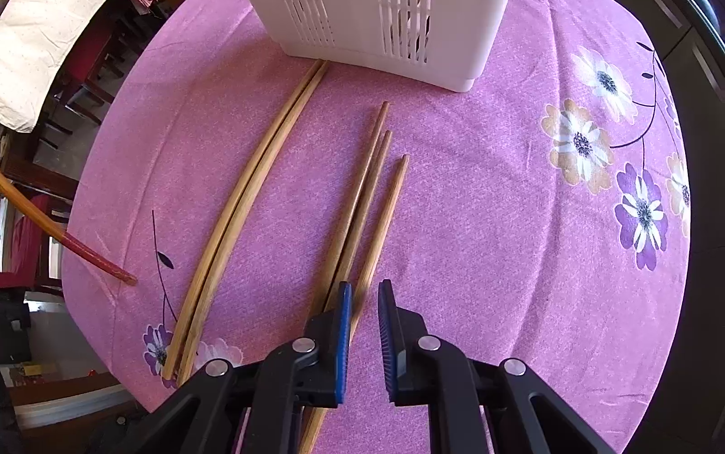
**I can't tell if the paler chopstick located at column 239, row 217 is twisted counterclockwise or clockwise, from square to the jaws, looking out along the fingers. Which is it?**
Clockwise

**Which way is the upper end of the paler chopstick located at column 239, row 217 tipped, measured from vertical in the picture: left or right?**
Right

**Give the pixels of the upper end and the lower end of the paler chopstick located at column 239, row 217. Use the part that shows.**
column 328, row 62 and column 180, row 385

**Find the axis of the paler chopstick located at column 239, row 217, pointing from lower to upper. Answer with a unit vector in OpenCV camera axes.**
[0.42, -0.90, 0.10]

